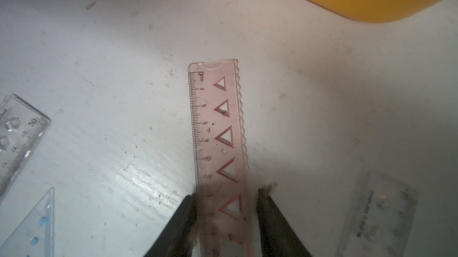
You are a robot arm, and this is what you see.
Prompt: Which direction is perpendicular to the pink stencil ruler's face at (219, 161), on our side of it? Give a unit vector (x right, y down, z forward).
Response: x=0.04, y=0.03, z=-1.00

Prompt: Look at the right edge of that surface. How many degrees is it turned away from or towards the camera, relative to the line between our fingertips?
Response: 1 degree away from the camera

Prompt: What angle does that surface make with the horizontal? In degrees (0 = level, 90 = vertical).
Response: 1 degree

